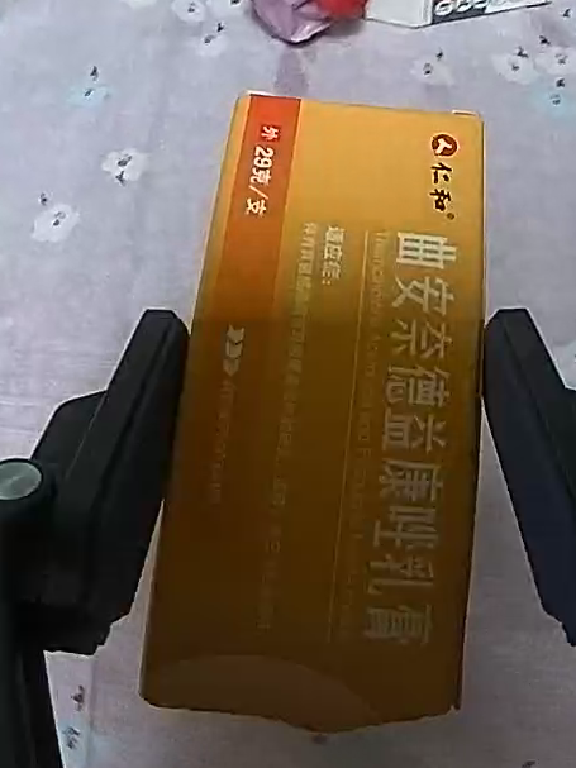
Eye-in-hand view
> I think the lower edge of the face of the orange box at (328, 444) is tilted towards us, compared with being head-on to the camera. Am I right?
Yes.
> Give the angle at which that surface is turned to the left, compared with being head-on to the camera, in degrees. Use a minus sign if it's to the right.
-4
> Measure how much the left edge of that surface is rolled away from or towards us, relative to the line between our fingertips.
Towards by 3°.
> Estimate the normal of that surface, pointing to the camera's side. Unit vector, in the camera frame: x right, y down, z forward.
x=0.01, y=-0.30, z=-0.95
